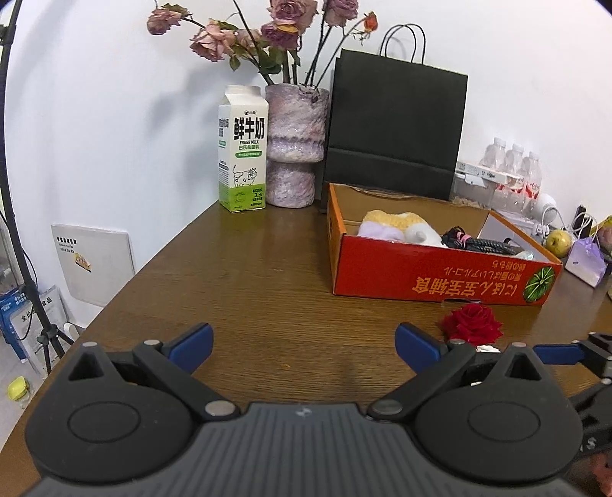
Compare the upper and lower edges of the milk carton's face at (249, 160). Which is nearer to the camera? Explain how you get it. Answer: Normal (right, down, forward): (0.54, 0.40, -0.74)
Result: Upper.
